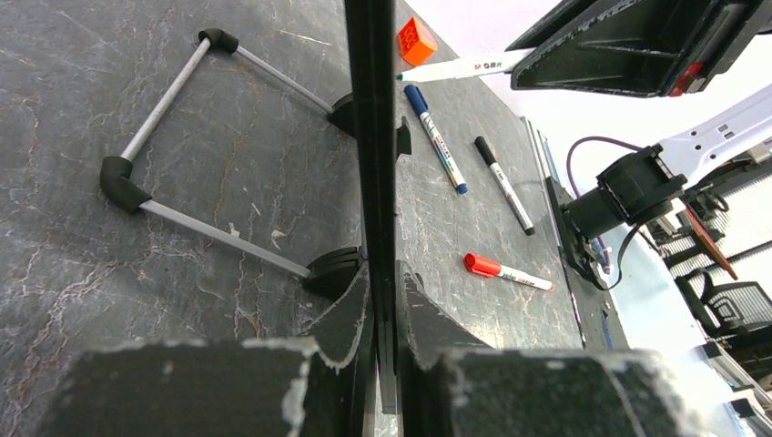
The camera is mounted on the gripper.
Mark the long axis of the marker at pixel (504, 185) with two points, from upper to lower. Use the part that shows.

(477, 137) and (532, 234)

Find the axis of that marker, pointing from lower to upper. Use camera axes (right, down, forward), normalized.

x=-0.38, y=-0.86, z=0.34

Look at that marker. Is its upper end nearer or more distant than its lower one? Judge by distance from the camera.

more distant

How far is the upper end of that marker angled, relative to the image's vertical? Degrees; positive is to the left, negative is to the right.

30

